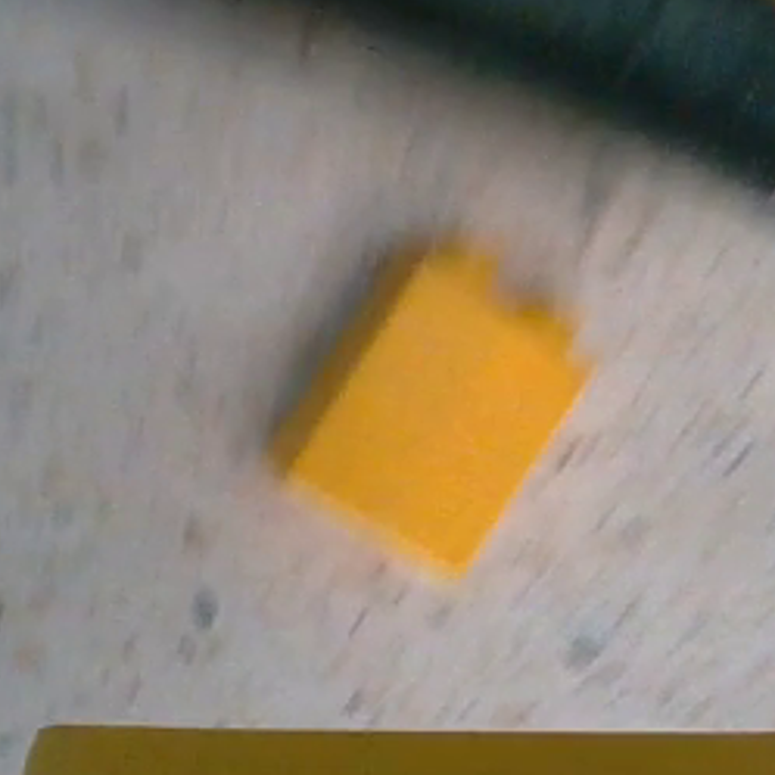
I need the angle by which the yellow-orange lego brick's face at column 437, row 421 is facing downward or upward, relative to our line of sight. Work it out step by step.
Normal (right, down, forward): [0.26, 0.17, -0.95]
Result: down by 12°
